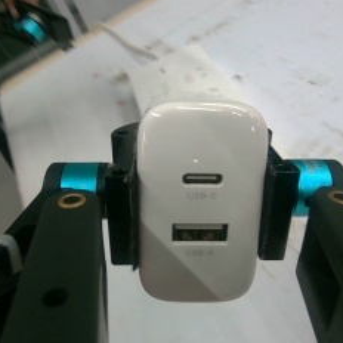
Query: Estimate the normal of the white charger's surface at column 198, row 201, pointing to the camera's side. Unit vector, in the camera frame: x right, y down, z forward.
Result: [0.00, 0.21, -0.98]
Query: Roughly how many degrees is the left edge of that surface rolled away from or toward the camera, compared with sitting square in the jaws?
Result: 2° away
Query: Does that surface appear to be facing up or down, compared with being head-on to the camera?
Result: down
